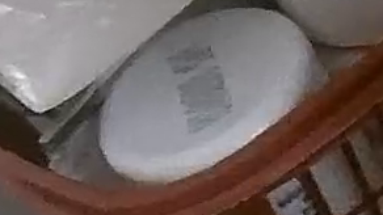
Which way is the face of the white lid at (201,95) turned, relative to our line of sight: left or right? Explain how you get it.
Normal (right, down, forward): x=-0.48, y=-0.63, z=-0.61
Result: left
